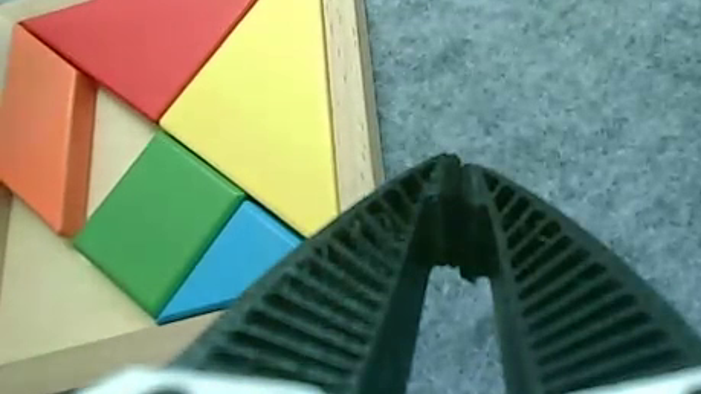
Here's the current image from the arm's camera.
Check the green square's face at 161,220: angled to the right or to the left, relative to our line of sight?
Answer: to the left
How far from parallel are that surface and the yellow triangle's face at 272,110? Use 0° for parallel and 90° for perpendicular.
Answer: 2 degrees
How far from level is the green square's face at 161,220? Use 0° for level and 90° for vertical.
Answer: 1 degree
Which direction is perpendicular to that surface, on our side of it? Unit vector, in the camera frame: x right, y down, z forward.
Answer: (-0.41, -0.21, -0.89)
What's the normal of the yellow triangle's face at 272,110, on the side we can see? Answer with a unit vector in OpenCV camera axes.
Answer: (-0.40, -0.23, -0.89)
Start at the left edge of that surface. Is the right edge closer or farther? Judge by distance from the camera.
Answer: closer
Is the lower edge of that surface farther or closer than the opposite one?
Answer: closer
